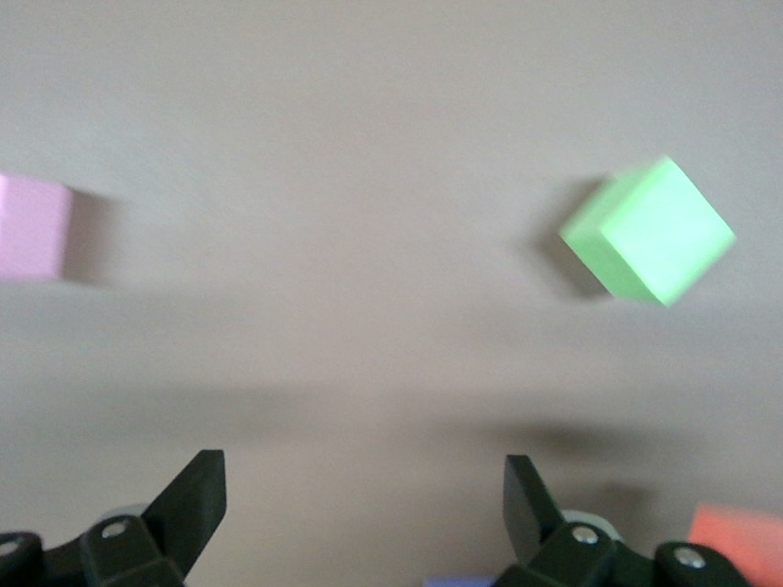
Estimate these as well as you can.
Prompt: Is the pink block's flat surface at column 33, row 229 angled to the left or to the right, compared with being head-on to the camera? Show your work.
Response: Normal (right, down, forward): (0.98, 0.17, 0.07)
Result: Right

